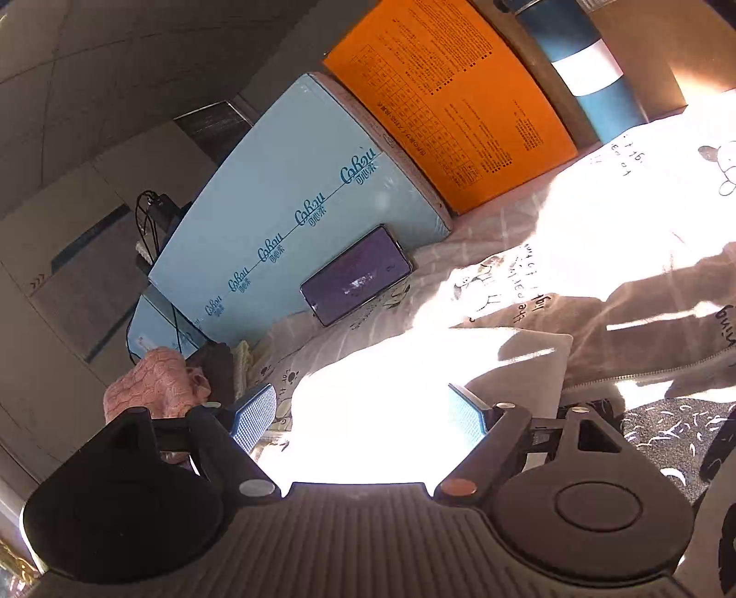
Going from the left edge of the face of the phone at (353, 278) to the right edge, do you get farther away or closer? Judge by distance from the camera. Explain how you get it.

Normal (right, down, forward): x=-0.40, y=0.22, z=-0.89
Result: Closer

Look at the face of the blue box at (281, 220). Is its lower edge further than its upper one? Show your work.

Normal (right, down, forward): x=-0.17, y=0.53, z=-0.83
Result: Yes

